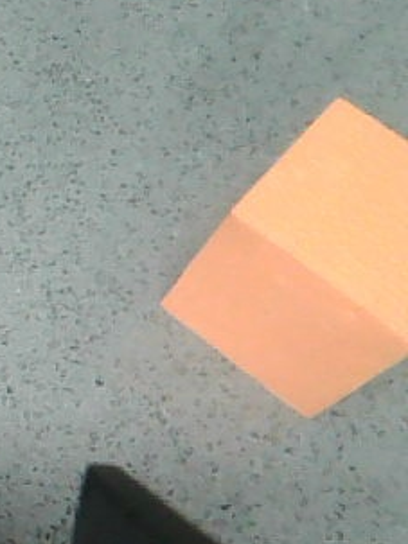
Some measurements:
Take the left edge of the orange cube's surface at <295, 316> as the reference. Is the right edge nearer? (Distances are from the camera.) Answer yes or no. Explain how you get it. Normal (right, down, forward): (-0.53, 0.62, -0.57)
Result: Yes.
